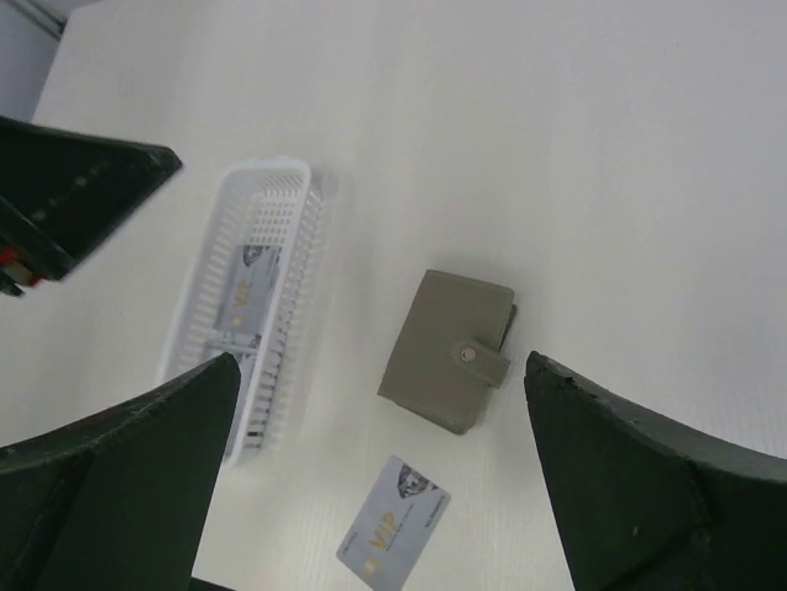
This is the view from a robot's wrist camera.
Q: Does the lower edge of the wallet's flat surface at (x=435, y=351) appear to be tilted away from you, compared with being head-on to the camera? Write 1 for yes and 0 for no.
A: 0
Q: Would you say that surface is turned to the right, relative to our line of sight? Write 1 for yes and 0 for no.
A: 0
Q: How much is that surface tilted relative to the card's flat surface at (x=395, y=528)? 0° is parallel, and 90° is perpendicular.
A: 1 deg.
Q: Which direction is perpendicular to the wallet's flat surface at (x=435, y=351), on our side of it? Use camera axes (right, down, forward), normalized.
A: (-0.37, -0.28, -0.88)
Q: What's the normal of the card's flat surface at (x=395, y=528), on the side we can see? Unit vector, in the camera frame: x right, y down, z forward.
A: (-0.36, -0.29, -0.89)
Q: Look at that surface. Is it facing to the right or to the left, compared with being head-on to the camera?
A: Left.
